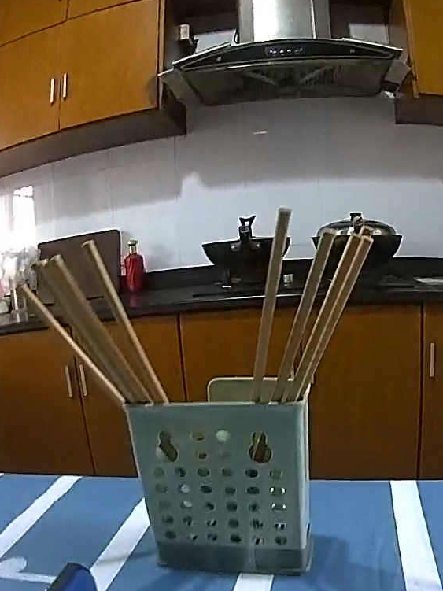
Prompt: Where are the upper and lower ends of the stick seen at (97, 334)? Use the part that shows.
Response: (50, 259) and (147, 408)

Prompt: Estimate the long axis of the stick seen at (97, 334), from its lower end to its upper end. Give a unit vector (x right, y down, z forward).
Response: (-0.43, -0.84, -0.32)

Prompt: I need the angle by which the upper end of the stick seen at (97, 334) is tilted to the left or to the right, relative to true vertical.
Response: To the left by 26°.

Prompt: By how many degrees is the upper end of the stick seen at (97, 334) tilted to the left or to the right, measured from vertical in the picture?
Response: To the left by 33°.

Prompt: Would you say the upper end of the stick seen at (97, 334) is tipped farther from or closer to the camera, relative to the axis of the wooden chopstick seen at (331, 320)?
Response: Farther from the camera.

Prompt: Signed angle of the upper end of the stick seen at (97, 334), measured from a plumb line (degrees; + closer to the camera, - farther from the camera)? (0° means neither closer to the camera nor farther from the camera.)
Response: 11

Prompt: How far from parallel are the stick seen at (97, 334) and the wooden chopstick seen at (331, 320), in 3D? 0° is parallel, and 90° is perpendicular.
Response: 41°.

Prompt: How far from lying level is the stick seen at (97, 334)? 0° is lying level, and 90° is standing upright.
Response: 62°.

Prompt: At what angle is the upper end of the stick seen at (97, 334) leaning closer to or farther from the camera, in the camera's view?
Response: Closer to the camera by 16°.

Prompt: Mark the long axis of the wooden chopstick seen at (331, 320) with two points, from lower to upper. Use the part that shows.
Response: (293, 404) and (369, 237)

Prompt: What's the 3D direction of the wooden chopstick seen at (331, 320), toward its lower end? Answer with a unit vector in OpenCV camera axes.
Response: (-0.27, 0.87, 0.42)

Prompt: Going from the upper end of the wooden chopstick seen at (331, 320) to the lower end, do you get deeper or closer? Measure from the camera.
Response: Deeper.

